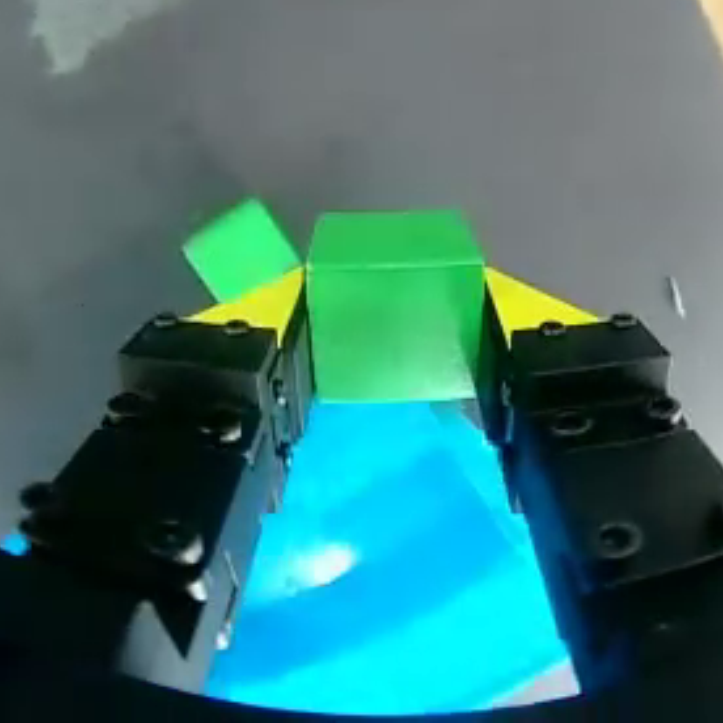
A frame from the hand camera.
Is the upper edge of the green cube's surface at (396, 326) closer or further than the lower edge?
Closer.
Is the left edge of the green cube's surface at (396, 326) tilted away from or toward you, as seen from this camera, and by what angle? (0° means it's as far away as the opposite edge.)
Away from me by 1°.
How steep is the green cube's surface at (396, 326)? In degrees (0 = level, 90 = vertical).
13°.
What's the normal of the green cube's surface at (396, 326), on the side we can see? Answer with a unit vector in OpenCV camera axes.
[-0.07, 0.46, -0.88]
